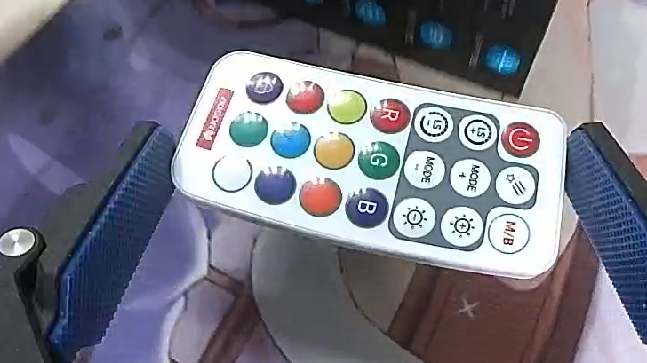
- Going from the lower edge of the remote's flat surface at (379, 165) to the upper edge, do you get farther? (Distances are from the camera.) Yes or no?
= Yes.
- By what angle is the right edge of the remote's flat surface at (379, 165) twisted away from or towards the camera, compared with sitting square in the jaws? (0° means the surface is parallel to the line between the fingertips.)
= 0°.
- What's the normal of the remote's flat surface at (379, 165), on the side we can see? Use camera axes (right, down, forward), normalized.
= x=-0.08, y=-0.34, z=-0.94
